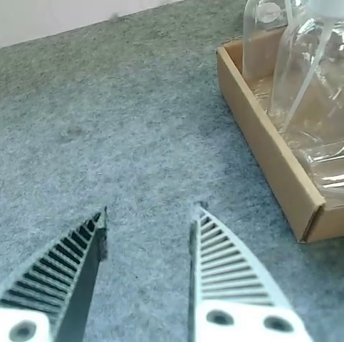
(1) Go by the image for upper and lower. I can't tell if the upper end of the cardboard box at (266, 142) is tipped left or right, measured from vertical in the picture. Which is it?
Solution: Left.
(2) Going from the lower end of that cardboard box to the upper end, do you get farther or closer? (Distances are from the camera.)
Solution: Farther.
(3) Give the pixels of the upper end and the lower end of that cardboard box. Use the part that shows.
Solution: (214, 50) and (321, 243)
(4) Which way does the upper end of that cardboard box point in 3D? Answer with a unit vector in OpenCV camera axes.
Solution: [-0.20, -0.76, 0.62]
